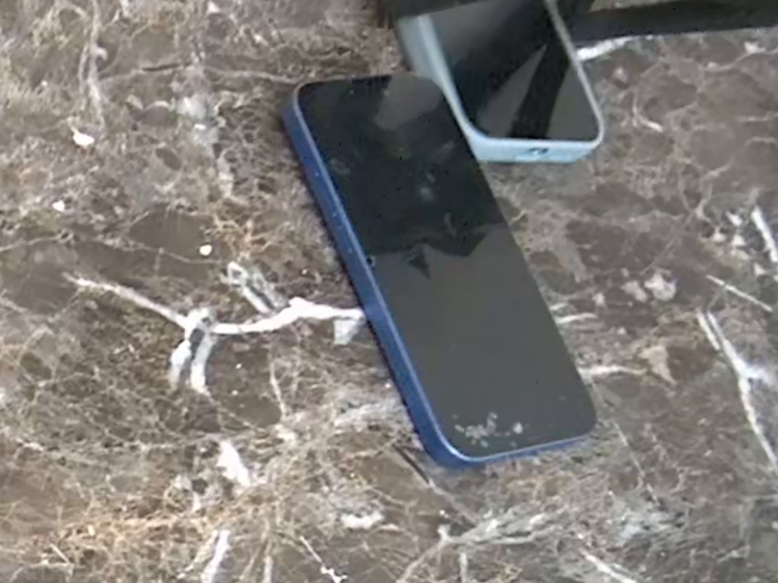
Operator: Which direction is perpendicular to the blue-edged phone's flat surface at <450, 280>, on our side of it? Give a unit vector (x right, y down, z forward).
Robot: x=0.61, y=-0.50, z=-0.61
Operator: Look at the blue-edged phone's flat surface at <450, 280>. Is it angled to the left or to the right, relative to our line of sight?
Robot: right
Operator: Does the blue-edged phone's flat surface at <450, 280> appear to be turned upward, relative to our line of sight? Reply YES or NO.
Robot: YES
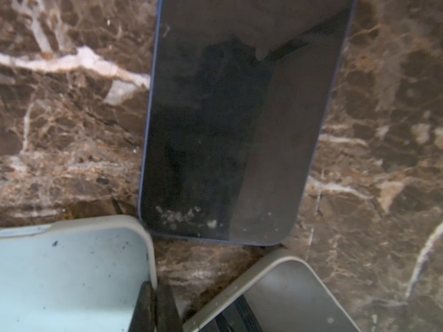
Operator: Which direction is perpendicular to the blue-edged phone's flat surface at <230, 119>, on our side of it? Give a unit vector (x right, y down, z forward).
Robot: x=0.35, y=0.14, z=-0.92
